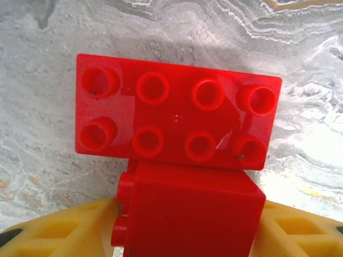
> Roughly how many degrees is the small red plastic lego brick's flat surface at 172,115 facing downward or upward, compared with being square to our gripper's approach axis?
15° upward
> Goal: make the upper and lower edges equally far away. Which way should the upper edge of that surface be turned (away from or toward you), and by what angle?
turn it 7° away from me
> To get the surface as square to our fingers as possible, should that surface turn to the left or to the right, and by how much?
turn it 4° to the left
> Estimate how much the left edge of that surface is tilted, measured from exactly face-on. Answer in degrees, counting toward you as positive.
2
